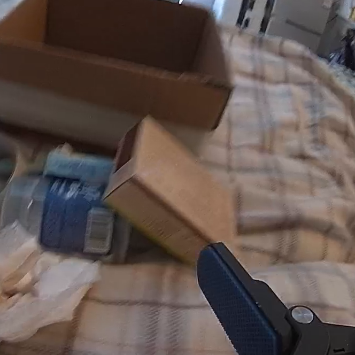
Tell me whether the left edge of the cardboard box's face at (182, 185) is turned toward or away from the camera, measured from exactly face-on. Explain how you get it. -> Normal (right, down, forward): x=0.72, y=-0.52, z=-0.46
Result: toward
